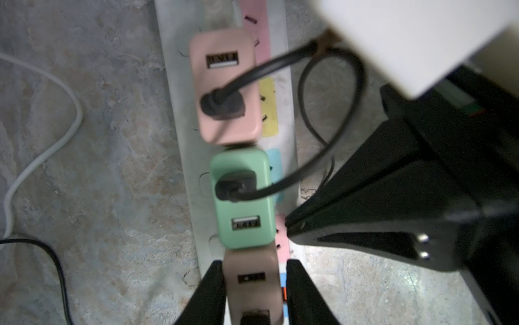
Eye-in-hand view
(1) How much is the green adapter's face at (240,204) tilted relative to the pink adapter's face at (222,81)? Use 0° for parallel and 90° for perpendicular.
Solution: 2 degrees
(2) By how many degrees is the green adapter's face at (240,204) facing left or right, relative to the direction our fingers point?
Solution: 0 degrees
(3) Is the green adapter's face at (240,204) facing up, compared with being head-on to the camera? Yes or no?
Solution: No
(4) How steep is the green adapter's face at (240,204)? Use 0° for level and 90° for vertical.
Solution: 4 degrees
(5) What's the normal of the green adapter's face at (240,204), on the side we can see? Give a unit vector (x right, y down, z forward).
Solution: (0.01, 0.07, -1.00)
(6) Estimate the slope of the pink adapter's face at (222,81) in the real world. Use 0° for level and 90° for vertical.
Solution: 6 degrees
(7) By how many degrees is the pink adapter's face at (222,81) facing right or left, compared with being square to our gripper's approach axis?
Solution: 1 degree right
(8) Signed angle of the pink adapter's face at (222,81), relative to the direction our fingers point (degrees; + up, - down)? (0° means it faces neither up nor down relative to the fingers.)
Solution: 24
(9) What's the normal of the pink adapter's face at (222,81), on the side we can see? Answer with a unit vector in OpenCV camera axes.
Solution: (0.02, 0.04, -1.00)
